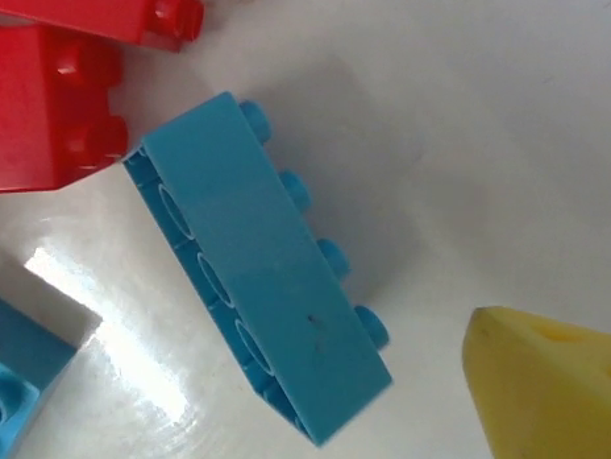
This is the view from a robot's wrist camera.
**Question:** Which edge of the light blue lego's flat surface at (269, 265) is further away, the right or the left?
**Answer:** right

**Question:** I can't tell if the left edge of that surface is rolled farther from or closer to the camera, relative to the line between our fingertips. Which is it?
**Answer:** closer

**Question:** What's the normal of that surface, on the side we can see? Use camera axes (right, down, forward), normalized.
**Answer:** [0.42, 0.04, -0.91]

